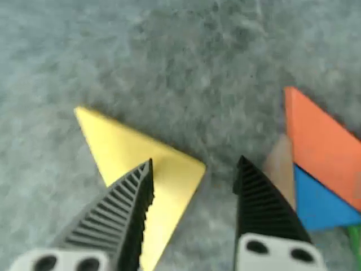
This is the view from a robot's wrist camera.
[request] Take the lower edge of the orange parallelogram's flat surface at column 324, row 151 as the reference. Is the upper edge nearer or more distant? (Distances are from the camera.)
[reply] nearer
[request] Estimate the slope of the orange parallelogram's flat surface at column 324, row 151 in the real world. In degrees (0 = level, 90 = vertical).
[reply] 3°
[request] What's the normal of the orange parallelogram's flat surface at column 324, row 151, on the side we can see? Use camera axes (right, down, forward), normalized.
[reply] (-0.05, 0.24, -0.97)
